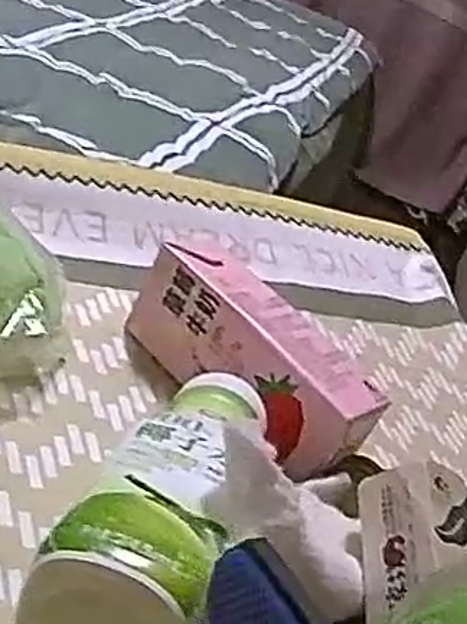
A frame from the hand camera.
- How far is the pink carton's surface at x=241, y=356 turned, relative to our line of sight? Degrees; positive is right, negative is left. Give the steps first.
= Normal (right, down, forward): (-0.60, 0.07, -0.80)
Result: -37
